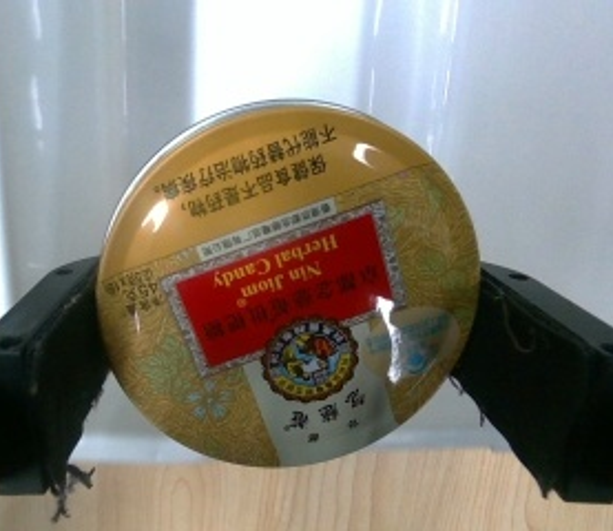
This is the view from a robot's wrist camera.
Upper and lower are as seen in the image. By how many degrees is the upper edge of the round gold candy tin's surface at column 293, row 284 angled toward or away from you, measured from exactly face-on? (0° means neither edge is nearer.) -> toward by 18°
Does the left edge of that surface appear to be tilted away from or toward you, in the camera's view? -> toward
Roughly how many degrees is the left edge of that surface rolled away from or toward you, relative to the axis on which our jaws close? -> toward by 3°
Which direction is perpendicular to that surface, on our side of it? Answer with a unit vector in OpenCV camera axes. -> [0.19, 0.27, -0.94]
